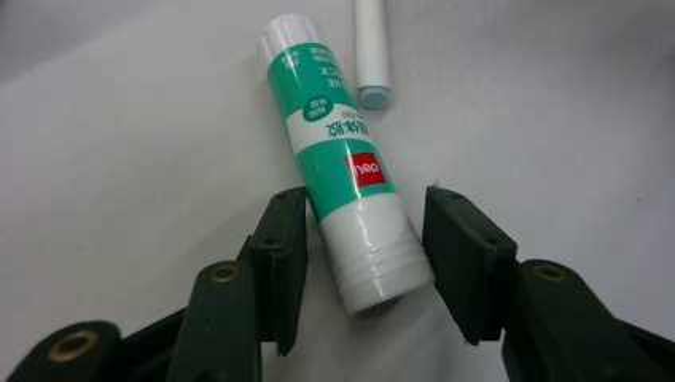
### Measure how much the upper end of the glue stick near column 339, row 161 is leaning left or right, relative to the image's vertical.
20 degrees left

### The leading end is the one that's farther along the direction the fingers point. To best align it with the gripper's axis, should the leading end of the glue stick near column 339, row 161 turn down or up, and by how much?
turn it 54 degrees down

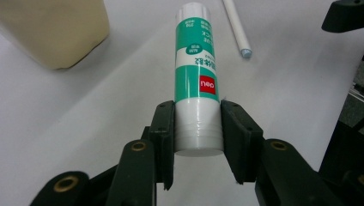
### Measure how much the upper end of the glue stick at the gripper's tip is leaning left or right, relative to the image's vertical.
3 degrees left

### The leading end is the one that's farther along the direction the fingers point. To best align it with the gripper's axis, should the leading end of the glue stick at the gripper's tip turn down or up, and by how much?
turn it 48 degrees down

